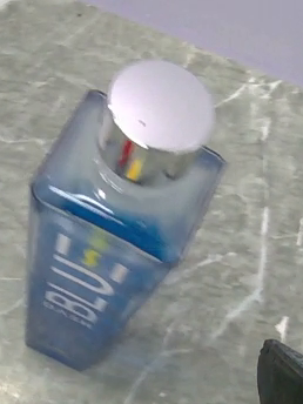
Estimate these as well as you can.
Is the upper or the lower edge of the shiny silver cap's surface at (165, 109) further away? the upper edge
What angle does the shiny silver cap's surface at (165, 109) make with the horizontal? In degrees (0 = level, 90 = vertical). 5 degrees
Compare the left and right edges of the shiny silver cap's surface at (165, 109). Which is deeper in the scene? the right edge
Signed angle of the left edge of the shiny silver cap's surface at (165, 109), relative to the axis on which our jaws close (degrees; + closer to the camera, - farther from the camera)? 9
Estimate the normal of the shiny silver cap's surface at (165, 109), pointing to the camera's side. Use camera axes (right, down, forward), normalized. (0.19, -0.38, -0.90)
